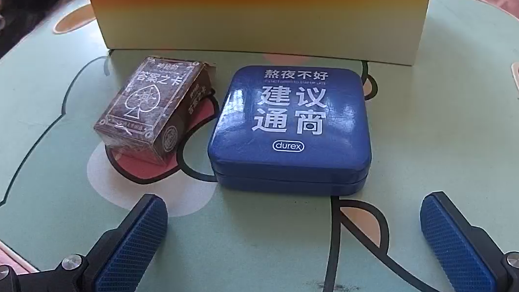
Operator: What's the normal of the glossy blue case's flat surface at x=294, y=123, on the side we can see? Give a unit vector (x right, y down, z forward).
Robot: [-0.09, -0.62, -0.78]
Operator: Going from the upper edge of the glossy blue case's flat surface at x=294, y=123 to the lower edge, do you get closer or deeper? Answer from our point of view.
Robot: closer
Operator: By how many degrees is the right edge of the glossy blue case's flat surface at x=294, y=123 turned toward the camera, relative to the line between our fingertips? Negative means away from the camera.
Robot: 1
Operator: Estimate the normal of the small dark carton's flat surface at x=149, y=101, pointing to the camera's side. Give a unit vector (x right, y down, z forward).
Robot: [-0.07, -0.58, -0.81]
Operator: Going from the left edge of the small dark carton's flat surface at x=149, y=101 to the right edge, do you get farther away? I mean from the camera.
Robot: nope
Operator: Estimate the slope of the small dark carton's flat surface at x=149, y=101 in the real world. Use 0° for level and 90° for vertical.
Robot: 4°
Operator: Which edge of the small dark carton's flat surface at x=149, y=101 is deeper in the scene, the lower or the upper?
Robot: the upper edge
